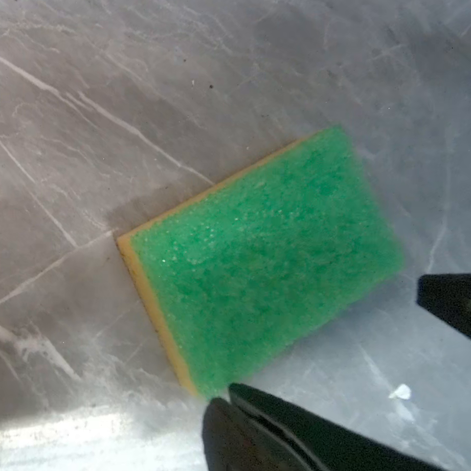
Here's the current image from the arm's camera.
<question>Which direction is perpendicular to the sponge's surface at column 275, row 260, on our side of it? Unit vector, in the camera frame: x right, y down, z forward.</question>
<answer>x=0.63, y=-0.09, z=-0.77</answer>
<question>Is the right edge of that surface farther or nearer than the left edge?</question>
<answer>farther</answer>
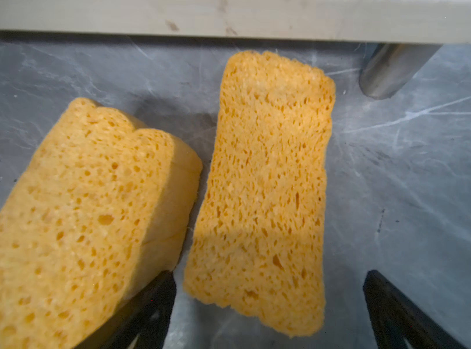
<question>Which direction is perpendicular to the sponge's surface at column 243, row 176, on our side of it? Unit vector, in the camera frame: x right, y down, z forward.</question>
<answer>x=-0.19, y=-0.17, z=-0.97</answer>
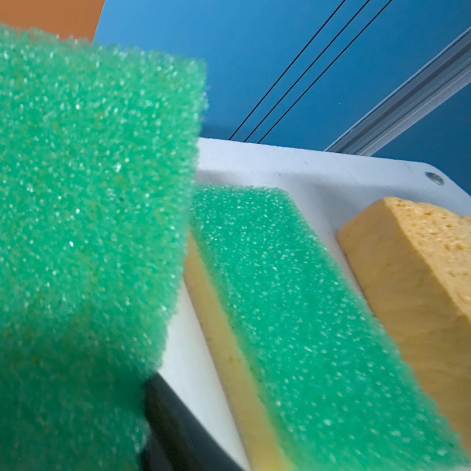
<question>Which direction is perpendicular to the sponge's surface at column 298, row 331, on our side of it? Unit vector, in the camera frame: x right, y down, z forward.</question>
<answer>x=0.56, y=-0.55, z=-0.62</answer>
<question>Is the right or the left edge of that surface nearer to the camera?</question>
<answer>the left edge</answer>
